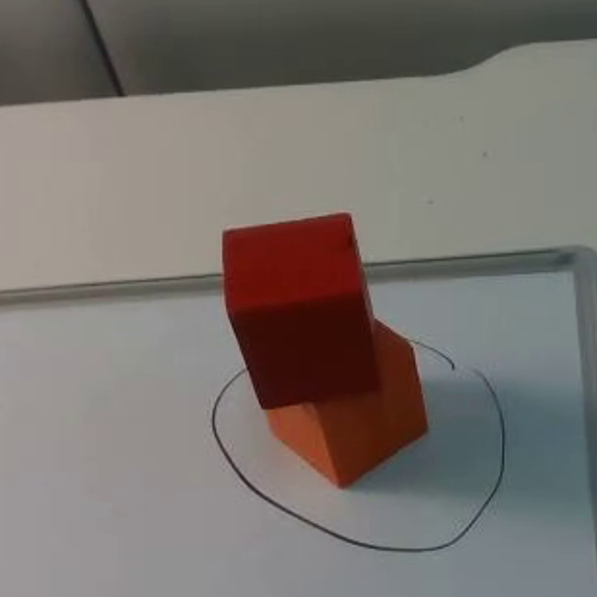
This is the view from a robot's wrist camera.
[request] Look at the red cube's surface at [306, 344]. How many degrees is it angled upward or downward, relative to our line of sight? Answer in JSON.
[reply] {"direction": "down", "degrees": 42}
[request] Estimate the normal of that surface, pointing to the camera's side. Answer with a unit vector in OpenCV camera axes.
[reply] [0.01, 0.63, -0.77]
